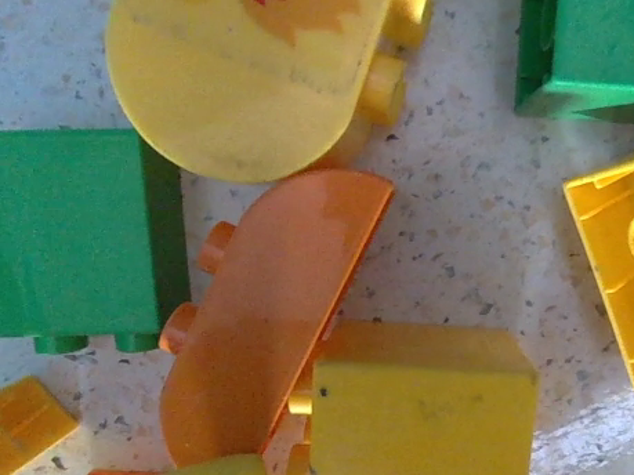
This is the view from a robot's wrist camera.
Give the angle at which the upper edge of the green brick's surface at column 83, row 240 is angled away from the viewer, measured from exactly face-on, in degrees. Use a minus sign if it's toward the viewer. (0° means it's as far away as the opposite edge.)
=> -6
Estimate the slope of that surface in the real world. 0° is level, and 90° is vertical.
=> 0°
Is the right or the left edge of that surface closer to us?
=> The right edge
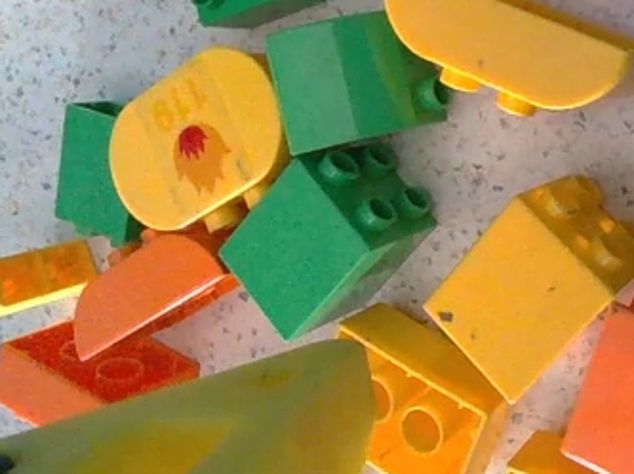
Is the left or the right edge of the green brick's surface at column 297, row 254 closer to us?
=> The right edge
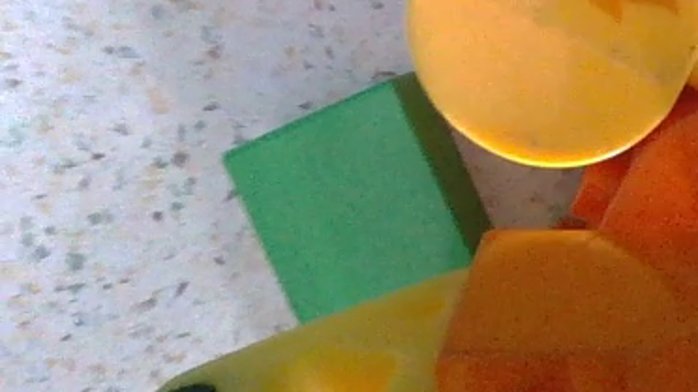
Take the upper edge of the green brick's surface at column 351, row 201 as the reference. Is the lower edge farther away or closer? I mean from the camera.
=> Farther away
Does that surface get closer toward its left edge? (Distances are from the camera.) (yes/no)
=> No
